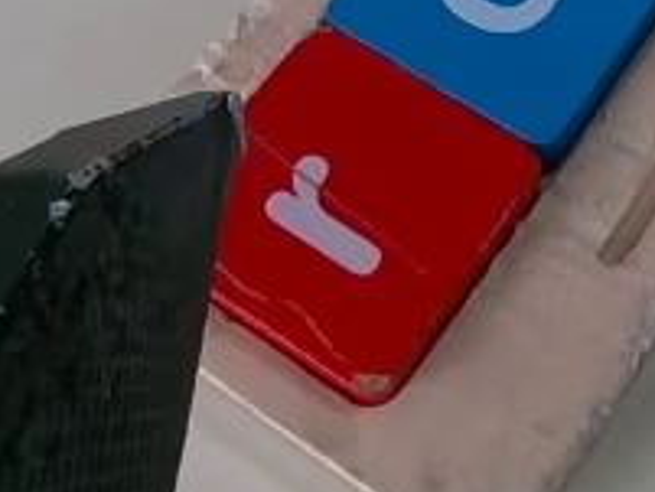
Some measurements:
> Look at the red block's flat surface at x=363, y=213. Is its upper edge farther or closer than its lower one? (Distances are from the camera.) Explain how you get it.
Normal (right, down, forward): [-0.10, -0.27, -0.96]
Result: Farther
